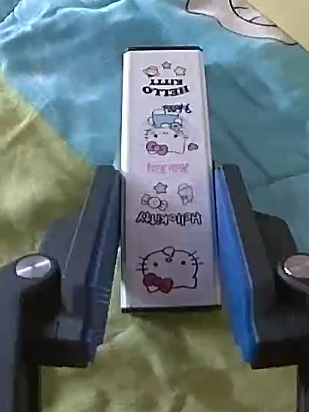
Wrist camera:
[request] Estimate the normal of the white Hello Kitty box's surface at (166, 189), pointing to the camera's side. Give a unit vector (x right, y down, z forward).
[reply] [-0.05, -0.26, -0.96]
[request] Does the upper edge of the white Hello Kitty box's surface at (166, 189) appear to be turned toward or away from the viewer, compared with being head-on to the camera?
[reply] away from the viewer
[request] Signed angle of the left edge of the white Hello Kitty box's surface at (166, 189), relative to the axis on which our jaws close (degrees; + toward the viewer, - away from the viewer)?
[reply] -2
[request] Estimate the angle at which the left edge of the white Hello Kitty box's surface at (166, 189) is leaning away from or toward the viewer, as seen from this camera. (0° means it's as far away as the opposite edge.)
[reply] away from the viewer by 2°
